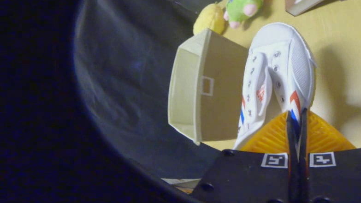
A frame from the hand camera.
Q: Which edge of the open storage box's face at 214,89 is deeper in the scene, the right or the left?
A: Right.
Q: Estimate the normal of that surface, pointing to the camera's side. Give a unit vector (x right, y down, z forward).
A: (0.33, 0.06, -0.94)
